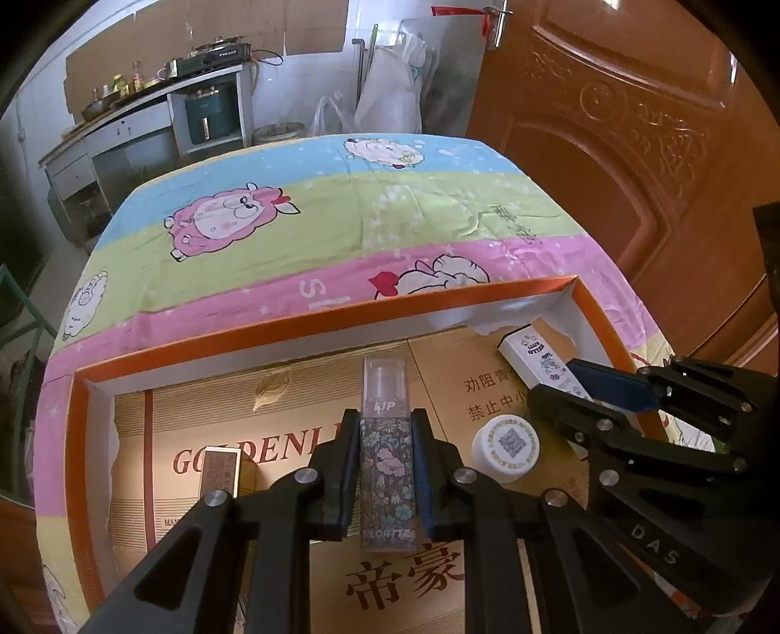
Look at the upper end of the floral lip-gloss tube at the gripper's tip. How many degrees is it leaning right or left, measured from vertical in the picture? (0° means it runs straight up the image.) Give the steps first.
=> Ends: upper (386, 356); lower (388, 552)
Result: left by 1 degree
